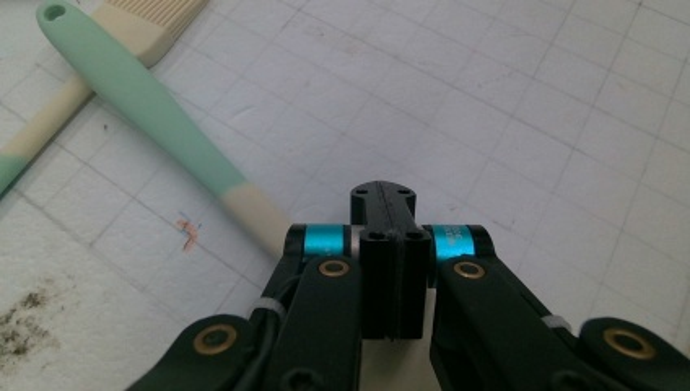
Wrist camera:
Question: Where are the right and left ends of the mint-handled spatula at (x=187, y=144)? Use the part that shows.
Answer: (x=291, y=243) and (x=41, y=5)

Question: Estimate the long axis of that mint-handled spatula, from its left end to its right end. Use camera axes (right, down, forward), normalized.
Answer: x=0.74, y=0.66, z=-0.14

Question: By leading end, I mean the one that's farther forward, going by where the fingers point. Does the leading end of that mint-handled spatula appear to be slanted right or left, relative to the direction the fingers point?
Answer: Left

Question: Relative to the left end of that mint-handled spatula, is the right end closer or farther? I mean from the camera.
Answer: Closer

